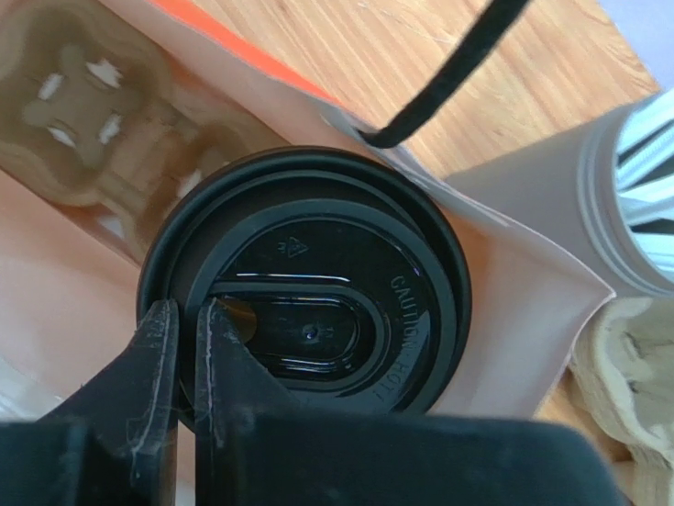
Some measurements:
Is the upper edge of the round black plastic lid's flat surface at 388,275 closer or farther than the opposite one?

Closer

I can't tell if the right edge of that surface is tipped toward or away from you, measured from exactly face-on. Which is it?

Away from me

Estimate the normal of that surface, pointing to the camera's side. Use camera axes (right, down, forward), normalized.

x=0.21, y=0.19, z=-0.96

